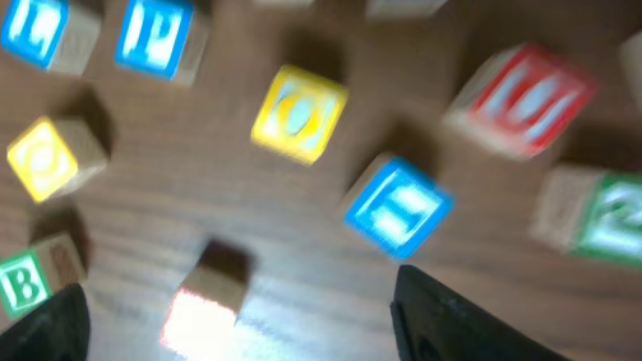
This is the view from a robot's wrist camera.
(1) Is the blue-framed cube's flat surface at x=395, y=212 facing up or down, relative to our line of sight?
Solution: Down.
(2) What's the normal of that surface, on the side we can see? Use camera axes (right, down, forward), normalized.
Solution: x=-0.01, y=0.15, z=-0.99
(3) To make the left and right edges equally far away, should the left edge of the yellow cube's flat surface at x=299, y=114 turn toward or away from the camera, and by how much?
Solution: Turn it toward the camera by 3°.
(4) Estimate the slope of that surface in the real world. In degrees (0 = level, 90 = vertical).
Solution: 1°.
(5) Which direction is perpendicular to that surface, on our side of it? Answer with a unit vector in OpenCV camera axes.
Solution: x=0.00, y=0.17, z=-0.98
